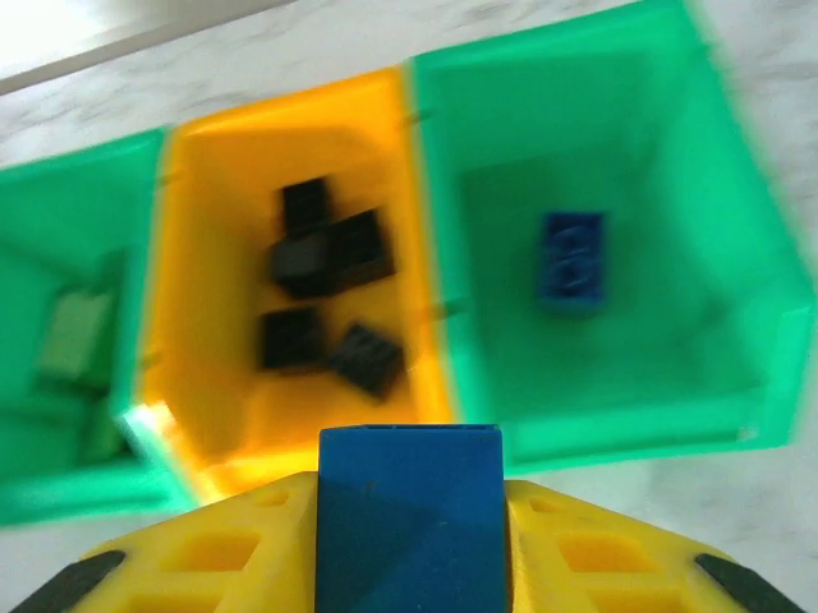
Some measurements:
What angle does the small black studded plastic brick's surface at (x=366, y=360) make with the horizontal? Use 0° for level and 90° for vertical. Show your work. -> Normal (right, down, forward): x=-0.26, y=-0.24, z=-0.93
Up: x=-0.22, y=-0.36, z=-0.91
Result: 8°
